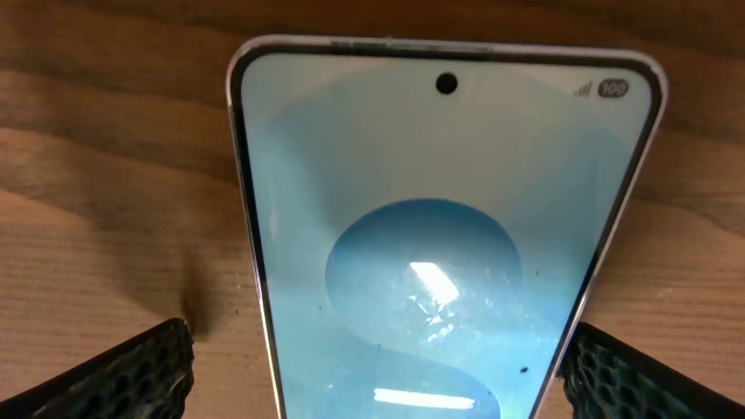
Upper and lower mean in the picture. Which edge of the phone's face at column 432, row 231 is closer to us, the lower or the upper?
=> The upper edge
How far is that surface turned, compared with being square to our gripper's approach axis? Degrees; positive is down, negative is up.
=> 2
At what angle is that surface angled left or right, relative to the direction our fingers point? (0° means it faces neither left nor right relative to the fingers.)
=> Left by 1 degree
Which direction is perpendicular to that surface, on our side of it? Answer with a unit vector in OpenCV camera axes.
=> (-0.03, 0.47, -0.88)
